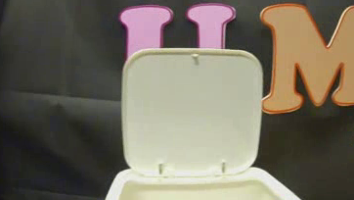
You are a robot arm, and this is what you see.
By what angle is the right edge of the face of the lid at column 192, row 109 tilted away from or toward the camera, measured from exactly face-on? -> away from the camera by 7°
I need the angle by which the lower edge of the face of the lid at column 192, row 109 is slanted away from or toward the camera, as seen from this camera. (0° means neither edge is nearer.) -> away from the camera by 15°
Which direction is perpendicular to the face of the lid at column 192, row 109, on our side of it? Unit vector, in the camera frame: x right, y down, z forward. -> x=0.08, y=0.22, z=-0.97
